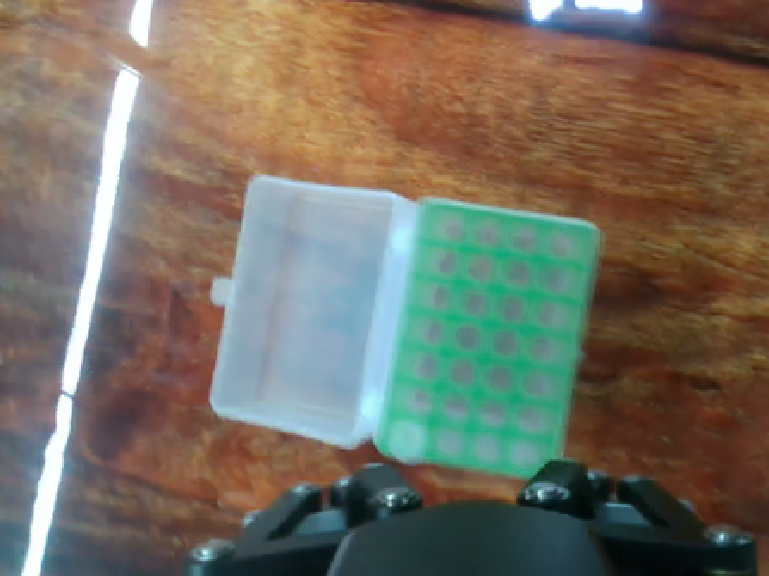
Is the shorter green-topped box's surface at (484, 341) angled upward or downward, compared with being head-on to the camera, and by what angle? Down by 5 degrees
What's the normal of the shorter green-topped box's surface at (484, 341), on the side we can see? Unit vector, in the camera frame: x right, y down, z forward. (-0.11, 0.02, -0.99)
